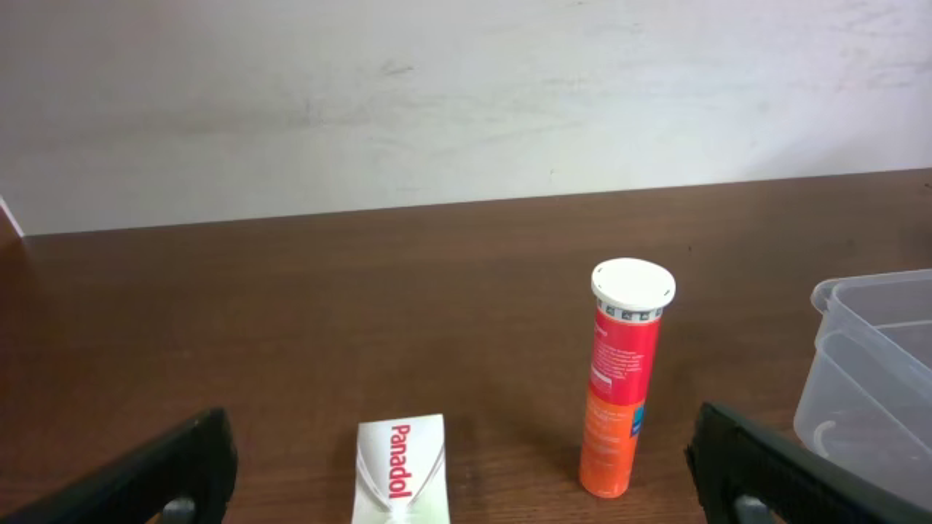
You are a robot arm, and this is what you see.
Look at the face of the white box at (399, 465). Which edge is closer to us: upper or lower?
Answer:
The lower edge.
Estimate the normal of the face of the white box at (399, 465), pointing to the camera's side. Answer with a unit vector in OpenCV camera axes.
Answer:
x=-0.05, y=-0.88, z=-0.48
